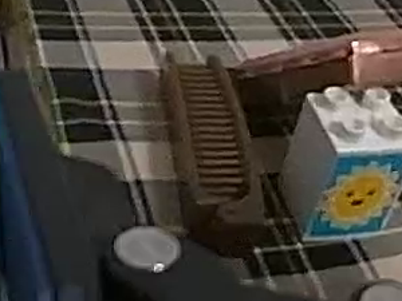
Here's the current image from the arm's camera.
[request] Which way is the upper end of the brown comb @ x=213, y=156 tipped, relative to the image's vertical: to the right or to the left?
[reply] To the left.
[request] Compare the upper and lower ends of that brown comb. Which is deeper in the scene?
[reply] The upper end.
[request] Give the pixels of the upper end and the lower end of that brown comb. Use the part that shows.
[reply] x=193, y=55 and x=230, y=257
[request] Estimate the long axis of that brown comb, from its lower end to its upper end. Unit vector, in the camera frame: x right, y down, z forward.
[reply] x=-0.12, y=-0.63, z=0.77
